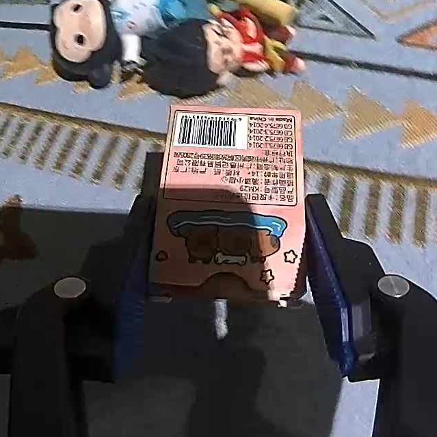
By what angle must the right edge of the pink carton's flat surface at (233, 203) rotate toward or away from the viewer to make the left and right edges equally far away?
0°.
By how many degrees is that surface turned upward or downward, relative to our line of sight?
Upward by 22°.
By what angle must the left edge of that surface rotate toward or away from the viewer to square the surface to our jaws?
Turn it toward the viewer by 2°.
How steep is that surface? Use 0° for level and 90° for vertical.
3°.
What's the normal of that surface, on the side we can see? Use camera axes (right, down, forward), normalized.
(-0.04, -0.35, -0.94)
